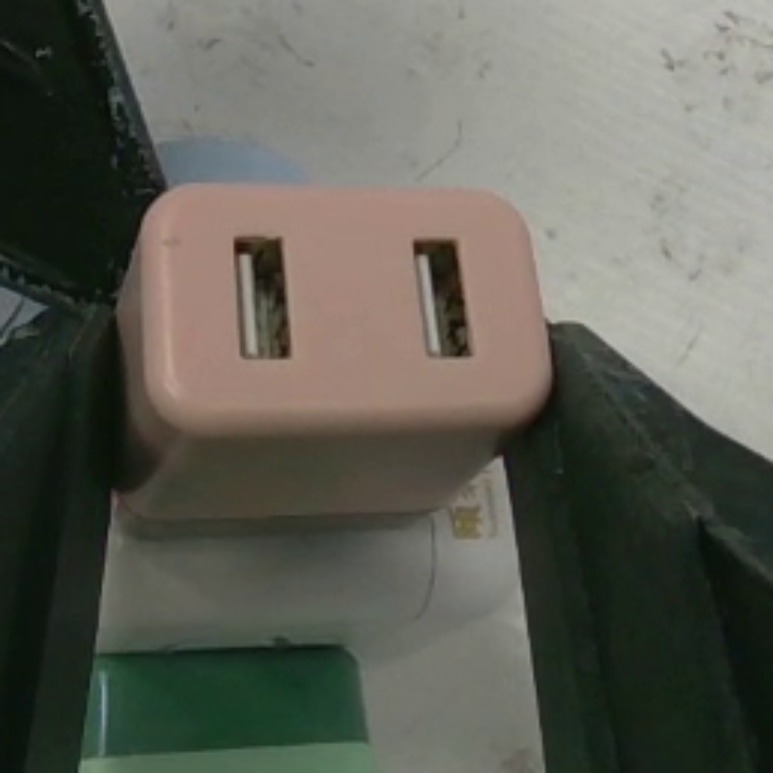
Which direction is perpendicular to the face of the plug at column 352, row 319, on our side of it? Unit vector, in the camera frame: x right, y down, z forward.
[0.22, -0.30, -0.93]

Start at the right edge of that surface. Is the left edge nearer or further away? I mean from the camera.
Nearer

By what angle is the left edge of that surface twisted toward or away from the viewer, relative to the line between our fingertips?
11 degrees toward the viewer

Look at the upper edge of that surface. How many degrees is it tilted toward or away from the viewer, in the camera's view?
21 degrees away from the viewer

